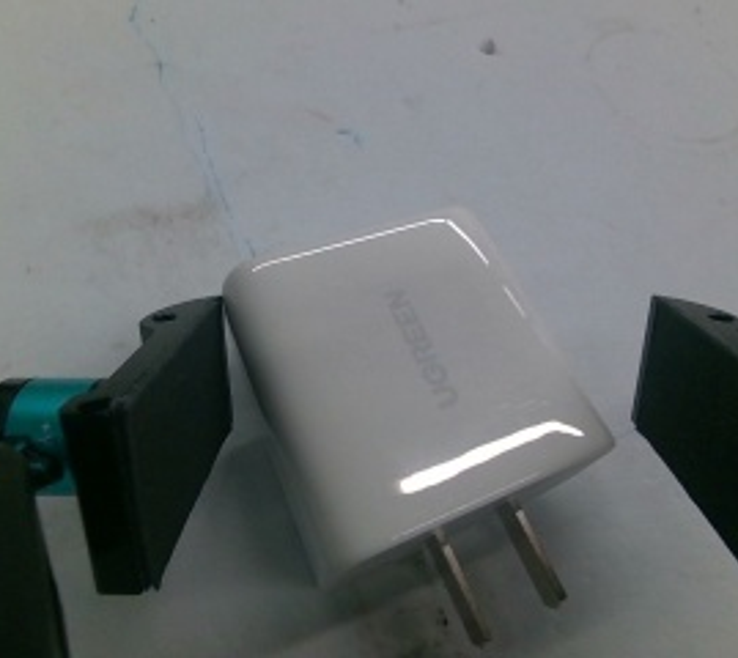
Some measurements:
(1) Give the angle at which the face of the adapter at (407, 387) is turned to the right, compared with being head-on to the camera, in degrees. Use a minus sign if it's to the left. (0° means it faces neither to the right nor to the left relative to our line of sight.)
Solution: 7
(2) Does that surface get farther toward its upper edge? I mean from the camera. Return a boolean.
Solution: True
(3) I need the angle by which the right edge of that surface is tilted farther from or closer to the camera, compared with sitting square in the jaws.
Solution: Farther by 4°
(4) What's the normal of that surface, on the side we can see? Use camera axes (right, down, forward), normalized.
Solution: (0.06, -0.50, -0.86)
